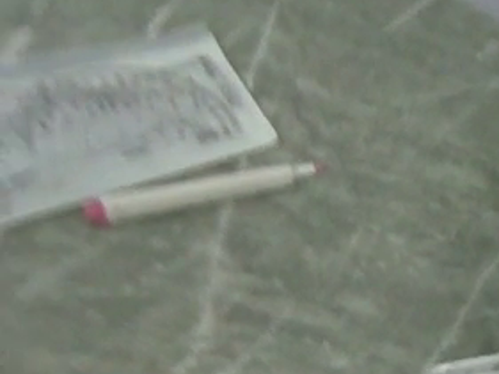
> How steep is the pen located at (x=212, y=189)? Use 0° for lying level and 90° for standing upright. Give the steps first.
Ends: right (x=322, y=168); left (x=83, y=213)
Axis, left to right (right, down, forward): x=0.94, y=-0.23, z=0.27
Up: x=0.13, y=-0.46, z=-0.88
Result: 1 degree
